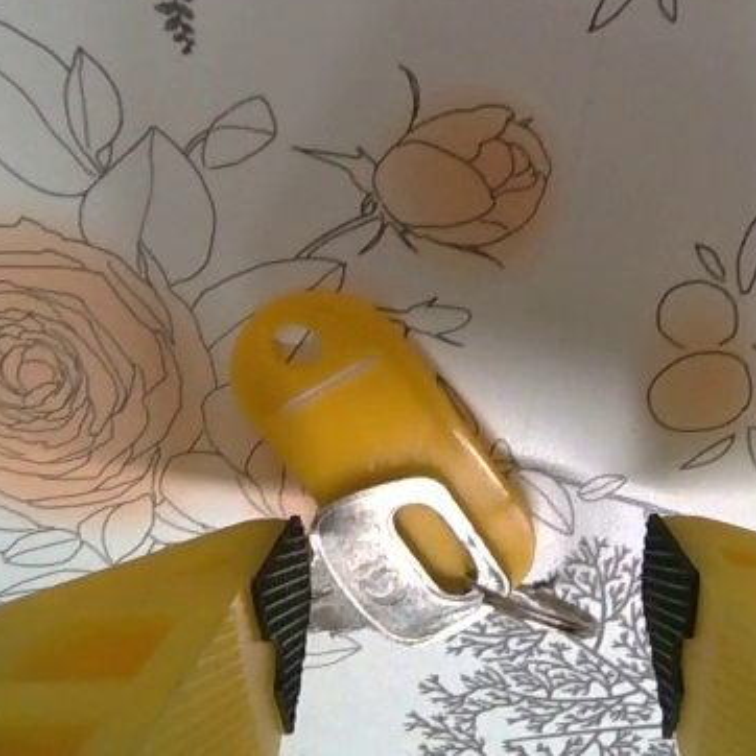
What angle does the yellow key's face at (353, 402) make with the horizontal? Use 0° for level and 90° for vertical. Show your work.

Normal (right, down, forward): x=-0.14, y=0.40, z=-0.91
Up: x=-0.11, y=0.45, z=-0.89
Result: 4 degrees

